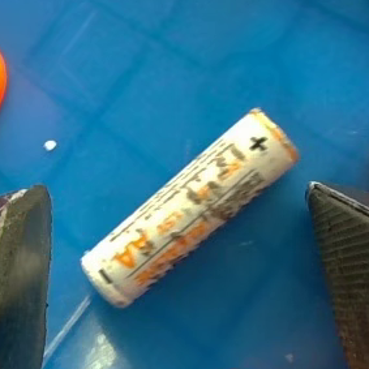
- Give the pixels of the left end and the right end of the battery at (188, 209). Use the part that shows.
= (95, 289) and (281, 129)
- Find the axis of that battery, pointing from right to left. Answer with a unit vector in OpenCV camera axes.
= x=-0.75, y=0.66, z=0.08
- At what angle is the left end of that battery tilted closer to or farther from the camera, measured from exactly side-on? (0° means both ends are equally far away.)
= 6 degrees farther from the camera.
